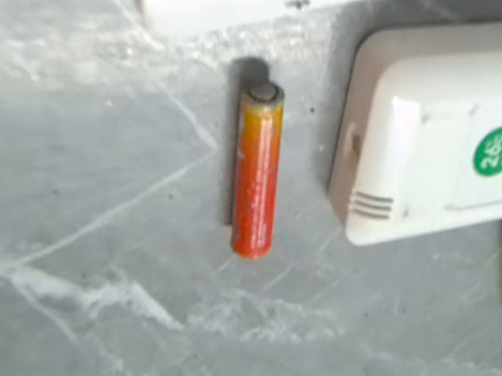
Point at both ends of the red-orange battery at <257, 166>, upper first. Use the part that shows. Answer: <263, 81> and <251, 258>
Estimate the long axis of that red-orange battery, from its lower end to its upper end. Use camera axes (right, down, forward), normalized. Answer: x=0.04, y=-0.77, z=-0.64
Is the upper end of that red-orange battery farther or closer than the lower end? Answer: Closer
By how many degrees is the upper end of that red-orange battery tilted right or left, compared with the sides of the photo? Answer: 4° right
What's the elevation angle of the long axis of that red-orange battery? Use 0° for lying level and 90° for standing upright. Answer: 2°
